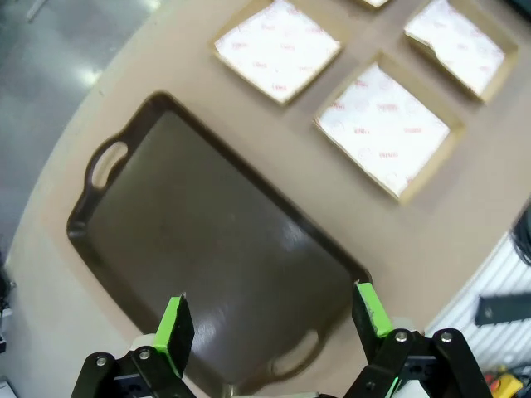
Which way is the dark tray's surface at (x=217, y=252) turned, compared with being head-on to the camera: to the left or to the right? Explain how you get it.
Normal (right, down, forward): x=-0.20, y=0.00, z=-0.98
Result: Left.
